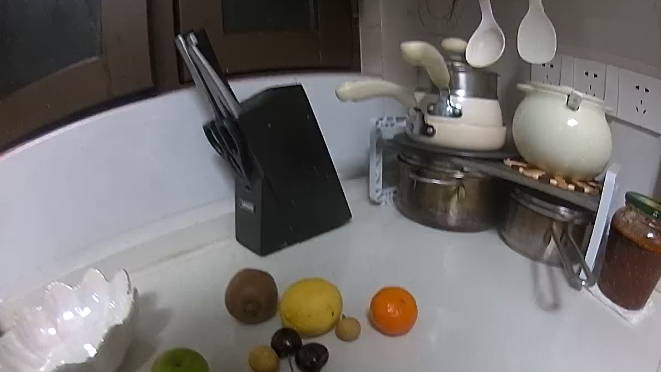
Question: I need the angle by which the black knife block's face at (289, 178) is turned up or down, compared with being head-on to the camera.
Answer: down by 13°

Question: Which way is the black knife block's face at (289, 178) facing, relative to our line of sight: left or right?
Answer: right

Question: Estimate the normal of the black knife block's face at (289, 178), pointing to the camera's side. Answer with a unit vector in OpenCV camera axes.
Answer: (0.62, 0.22, -0.75)

